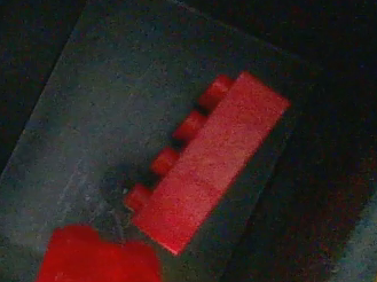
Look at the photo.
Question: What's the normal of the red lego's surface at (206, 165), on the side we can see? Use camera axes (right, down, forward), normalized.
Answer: x=0.17, y=-0.08, z=-0.98

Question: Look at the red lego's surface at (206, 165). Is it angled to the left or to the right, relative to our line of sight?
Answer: Right.

